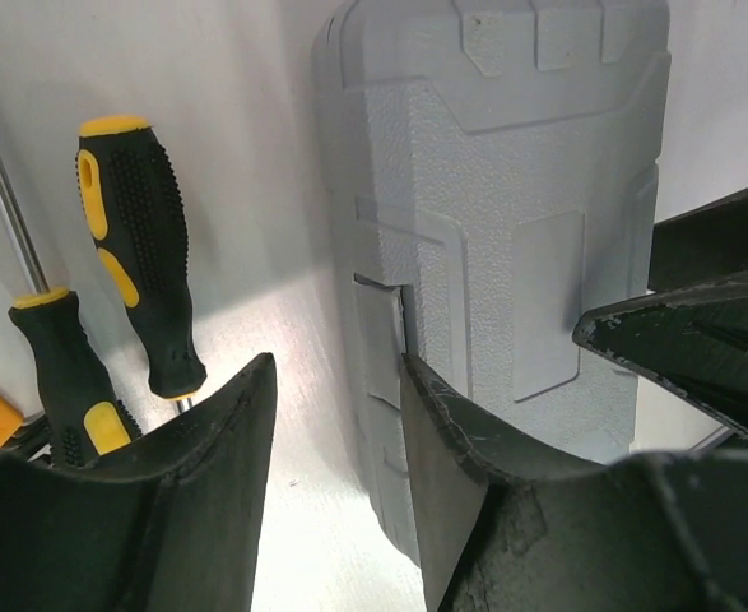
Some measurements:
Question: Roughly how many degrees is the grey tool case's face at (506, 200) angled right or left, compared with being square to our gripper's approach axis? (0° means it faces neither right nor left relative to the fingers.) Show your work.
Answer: Normal (right, down, forward): x=0.46, y=0.27, z=-0.85
Fingers: x=-0.04, y=-0.77, z=0.64
Result: 28° right

